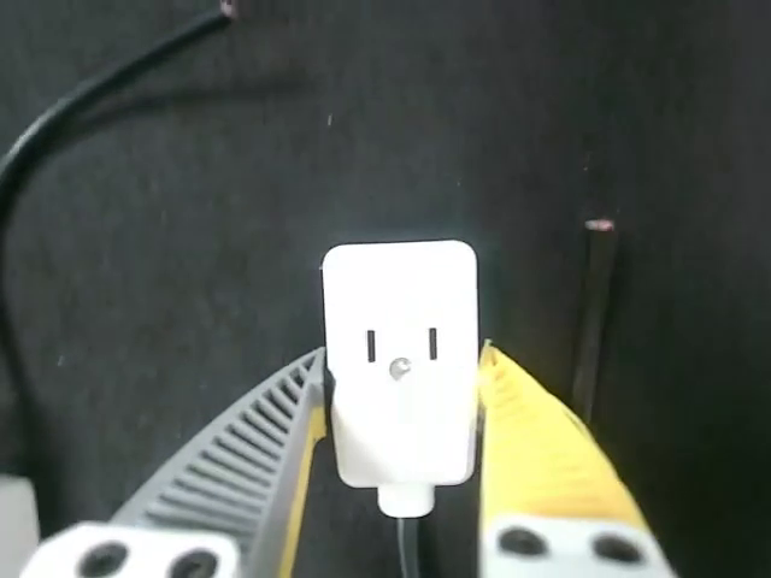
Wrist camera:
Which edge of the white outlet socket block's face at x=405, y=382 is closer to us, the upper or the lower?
upper
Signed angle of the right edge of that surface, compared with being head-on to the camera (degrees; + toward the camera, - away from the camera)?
0
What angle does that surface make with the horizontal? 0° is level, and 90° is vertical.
4 degrees
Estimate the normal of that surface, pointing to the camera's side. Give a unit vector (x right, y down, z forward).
(-0.03, 0.11, -0.99)
